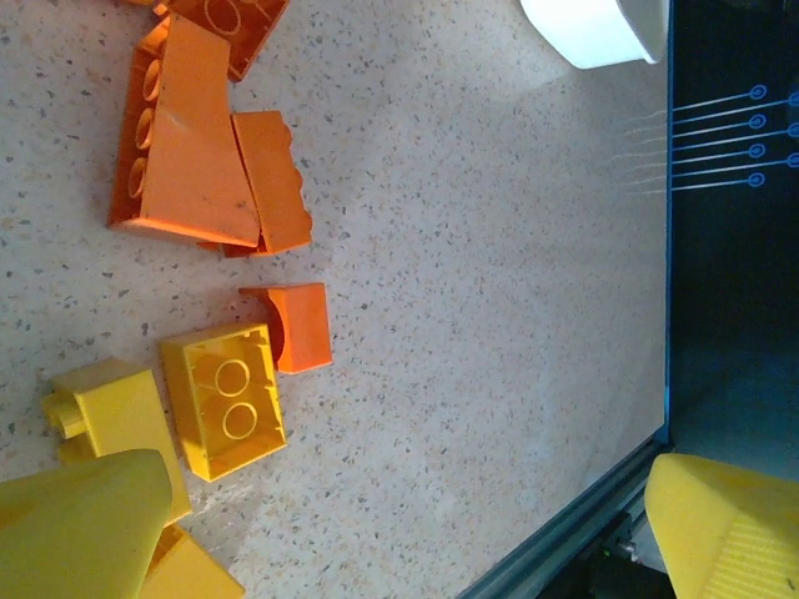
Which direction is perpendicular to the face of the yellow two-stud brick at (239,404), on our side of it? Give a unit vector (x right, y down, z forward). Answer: [0.70, 0.00, -0.71]
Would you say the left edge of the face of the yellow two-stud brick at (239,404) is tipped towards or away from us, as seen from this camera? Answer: Towards us.
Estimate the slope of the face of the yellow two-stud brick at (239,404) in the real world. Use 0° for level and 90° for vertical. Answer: 3°.
